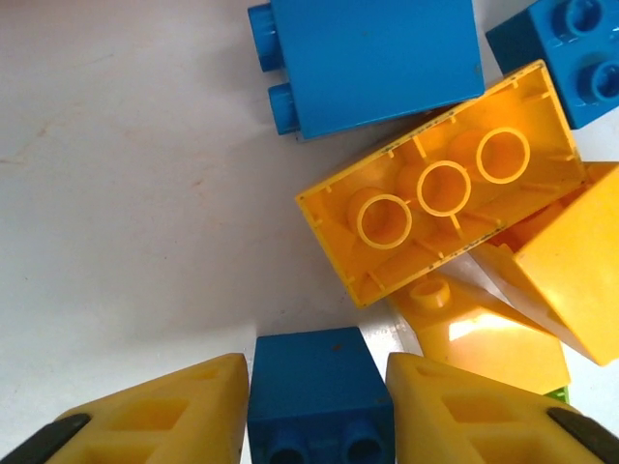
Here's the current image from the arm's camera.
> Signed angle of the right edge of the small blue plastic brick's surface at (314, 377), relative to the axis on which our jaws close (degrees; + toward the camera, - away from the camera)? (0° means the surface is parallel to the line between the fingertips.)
2
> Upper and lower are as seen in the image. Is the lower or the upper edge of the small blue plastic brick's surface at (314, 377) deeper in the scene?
upper
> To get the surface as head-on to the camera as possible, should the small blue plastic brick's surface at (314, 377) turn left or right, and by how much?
turn it right by 5 deg
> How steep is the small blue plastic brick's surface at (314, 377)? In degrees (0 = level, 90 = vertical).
89 deg
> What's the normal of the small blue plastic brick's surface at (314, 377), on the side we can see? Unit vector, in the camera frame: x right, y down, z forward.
[-0.05, -0.98, -0.18]
